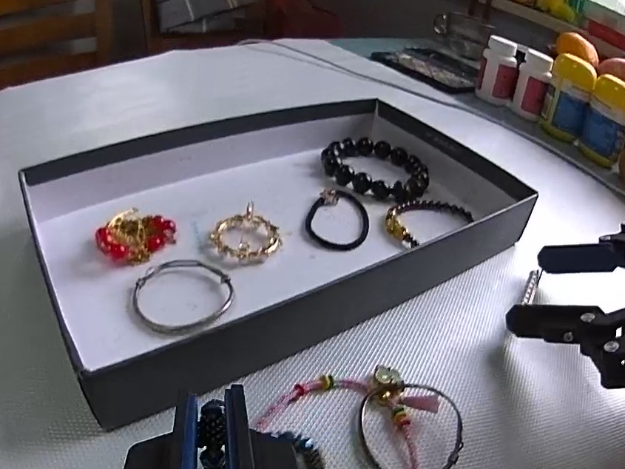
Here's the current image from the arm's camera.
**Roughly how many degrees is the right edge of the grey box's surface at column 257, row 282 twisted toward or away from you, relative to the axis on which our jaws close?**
toward by 1 degree

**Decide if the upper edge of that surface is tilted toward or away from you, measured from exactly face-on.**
away

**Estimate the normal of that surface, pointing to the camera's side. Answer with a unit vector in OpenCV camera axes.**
[0.13, -0.80, -0.59]

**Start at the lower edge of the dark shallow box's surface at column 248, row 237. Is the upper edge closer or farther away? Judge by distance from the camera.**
farther away

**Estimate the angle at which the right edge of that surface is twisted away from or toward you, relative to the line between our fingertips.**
toward by 1 degree

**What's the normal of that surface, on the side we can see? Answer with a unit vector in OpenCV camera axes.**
[0.13, -0.80, -0.59]

